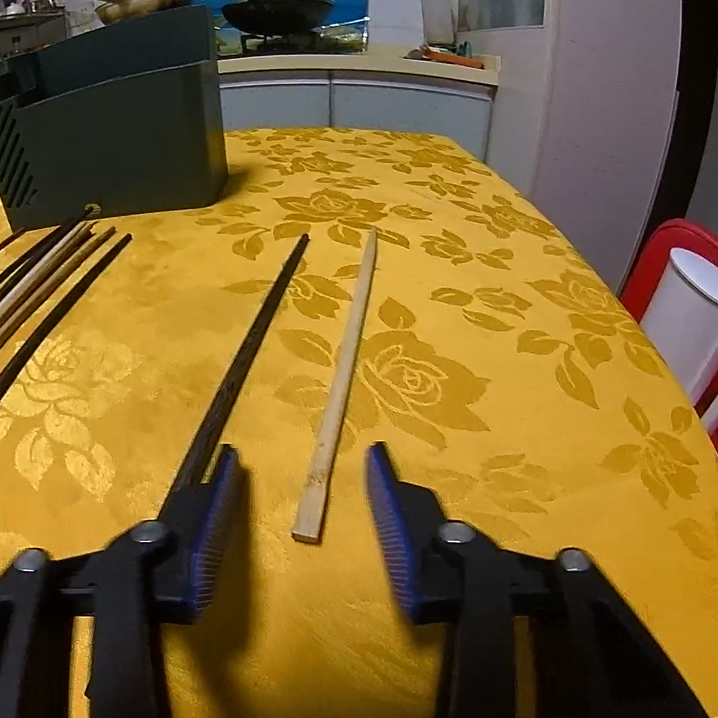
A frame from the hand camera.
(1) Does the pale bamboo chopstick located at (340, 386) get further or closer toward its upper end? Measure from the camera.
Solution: Further.
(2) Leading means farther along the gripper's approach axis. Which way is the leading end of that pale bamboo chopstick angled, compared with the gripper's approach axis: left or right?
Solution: Right.
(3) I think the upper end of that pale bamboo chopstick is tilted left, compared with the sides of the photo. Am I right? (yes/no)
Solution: No.
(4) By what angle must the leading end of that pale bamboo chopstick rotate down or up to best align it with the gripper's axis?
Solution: Turn it down by 28 degrees.
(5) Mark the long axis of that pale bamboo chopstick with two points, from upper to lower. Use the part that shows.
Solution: (375, 230) and (301, 541)
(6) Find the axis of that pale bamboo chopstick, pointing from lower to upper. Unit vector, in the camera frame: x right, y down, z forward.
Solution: [0.13, -0.67, 0.73]
